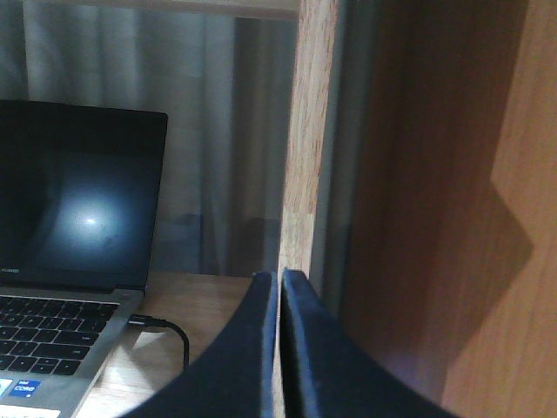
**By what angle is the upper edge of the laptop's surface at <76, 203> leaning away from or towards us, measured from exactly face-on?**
12 degrees away

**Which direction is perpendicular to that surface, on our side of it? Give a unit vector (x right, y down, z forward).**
x=0.02, y=-0.18, z=-0.98

